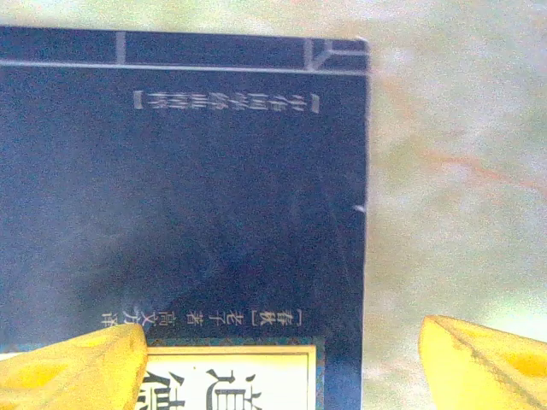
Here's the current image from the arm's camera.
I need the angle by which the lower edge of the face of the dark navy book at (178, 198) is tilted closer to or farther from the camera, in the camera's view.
farther by 5 degrees
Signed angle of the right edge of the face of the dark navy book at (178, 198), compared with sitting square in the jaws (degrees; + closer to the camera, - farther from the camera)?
-6
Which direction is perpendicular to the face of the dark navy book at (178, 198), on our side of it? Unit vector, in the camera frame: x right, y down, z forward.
(0.08, 0.11, -0.99)
